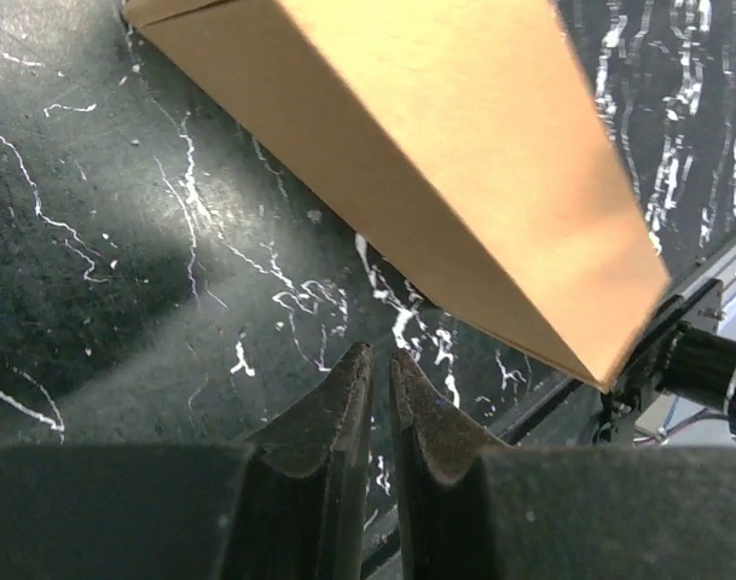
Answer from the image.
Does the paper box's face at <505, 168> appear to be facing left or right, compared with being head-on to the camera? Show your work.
Normal (right, down, forward): x=0.54, y=0.33, z=-0.77
Result: Right
